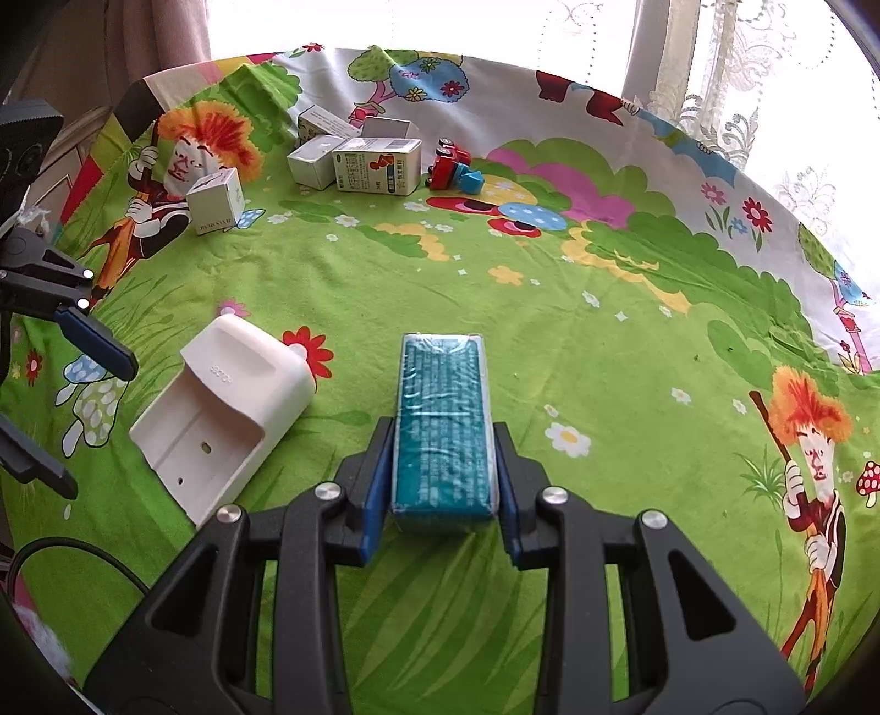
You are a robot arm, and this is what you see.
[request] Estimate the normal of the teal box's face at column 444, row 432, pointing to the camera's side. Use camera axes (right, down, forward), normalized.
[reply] [-0.01, -0.65, -0.76]
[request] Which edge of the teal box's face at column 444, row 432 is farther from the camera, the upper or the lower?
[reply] Upper.
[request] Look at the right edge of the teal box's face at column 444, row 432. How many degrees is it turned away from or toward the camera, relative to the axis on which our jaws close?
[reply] 0 degrees.
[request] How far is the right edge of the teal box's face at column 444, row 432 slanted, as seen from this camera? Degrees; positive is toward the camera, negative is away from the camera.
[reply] 0
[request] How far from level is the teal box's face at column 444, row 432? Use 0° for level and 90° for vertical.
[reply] 4 degrees.
